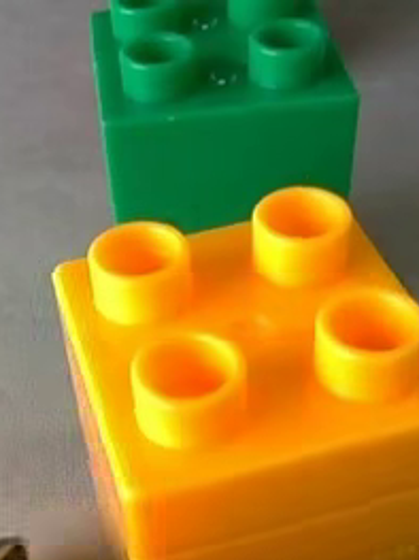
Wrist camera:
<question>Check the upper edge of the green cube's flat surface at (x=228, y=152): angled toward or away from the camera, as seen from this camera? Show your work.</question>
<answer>Normal (right, down, forward): (0.10, 0.53, -0.84)
Result: toward</answer>
